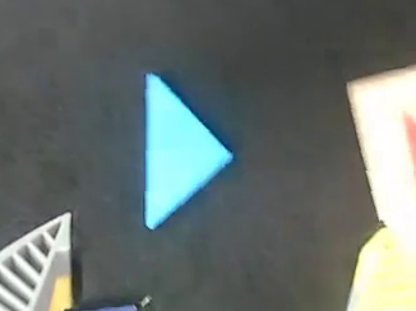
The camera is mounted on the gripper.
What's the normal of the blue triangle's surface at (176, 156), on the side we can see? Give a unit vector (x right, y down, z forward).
[-0.03, 0.15, -0.99]
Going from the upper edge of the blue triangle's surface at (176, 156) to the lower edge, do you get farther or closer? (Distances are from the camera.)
farther
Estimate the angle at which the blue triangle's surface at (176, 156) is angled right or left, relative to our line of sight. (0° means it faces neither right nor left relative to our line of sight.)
left by 5°
